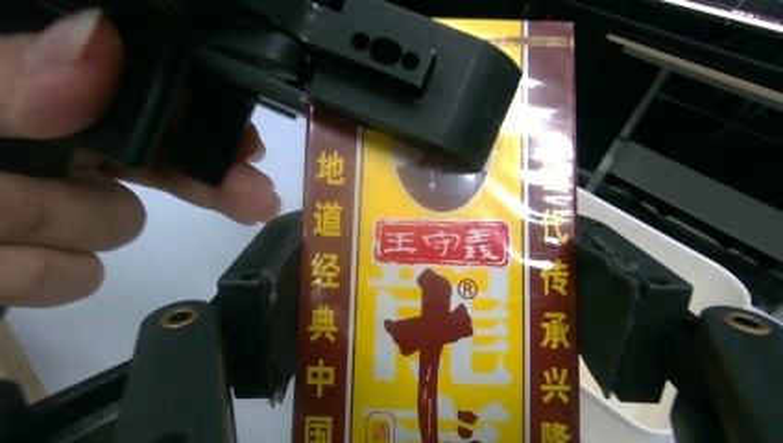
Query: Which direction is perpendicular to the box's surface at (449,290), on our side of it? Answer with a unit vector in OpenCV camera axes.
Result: x=0.00, y=-0.24, z=-0.97
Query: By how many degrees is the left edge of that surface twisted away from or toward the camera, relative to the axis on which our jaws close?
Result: 1 degree away from the camera.
